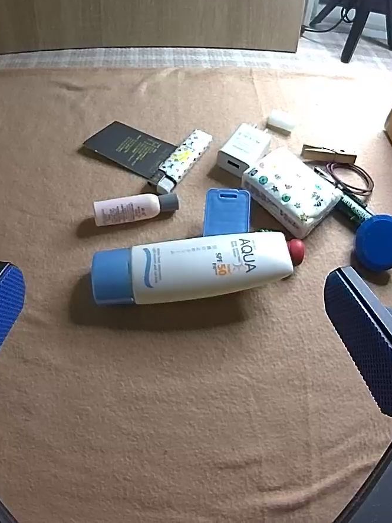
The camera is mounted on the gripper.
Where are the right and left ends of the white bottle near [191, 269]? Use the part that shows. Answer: [290, 250] and [91, 282]
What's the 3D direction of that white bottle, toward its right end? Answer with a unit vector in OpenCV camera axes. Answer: [0.98, -0.16, 0.06]
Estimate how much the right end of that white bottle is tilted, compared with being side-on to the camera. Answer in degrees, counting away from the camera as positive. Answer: 3
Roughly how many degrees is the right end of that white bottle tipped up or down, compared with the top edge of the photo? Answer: 9° up
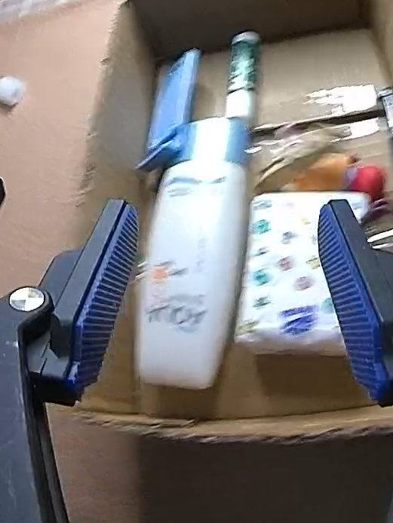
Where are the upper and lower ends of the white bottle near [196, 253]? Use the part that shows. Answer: [215, 116] and [177, 388]
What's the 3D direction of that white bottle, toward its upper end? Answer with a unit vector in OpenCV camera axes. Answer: [0.13, -0.94, 0.31]
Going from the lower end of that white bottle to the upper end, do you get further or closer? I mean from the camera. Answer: Further
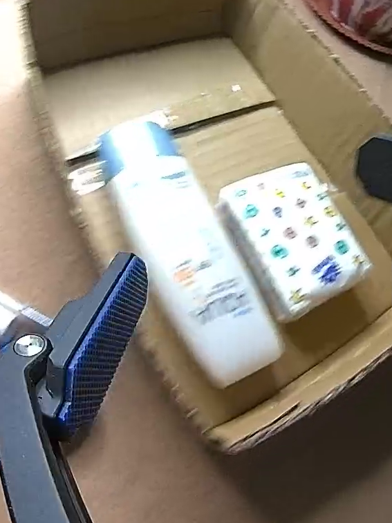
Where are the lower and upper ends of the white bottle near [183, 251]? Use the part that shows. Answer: [251, 375] and [125, 122]
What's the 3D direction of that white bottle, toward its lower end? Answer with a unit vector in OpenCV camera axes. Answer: [0.43, 0.86, -0.27]
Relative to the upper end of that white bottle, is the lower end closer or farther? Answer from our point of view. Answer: Closer
